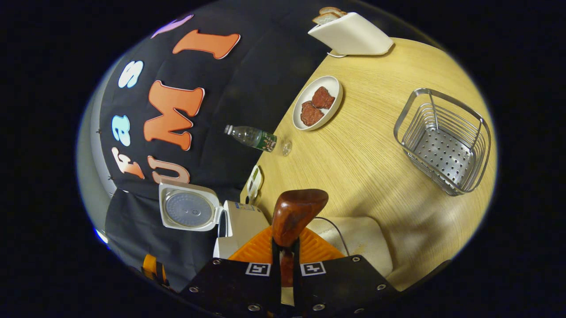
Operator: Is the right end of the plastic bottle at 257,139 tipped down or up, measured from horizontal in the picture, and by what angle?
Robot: 19° down
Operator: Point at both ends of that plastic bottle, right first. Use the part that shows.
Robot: 290,150 and 225,128
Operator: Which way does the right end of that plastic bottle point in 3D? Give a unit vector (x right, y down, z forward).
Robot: x=0.88, y=0.32, z=0.35
